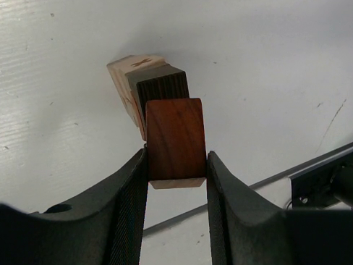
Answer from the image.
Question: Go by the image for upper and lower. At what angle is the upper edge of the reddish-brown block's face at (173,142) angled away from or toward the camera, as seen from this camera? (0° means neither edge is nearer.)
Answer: Away from the camera by 7 deg

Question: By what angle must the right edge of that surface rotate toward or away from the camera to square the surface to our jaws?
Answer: Turn it toward the camera by 4 deg

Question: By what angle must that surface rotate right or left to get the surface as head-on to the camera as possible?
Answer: Turn it left by 1 deg

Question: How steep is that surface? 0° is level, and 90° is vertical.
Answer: 33 deg

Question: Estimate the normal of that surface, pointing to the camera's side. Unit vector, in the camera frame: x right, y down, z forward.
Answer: [0.02, -0.15, -0.99]

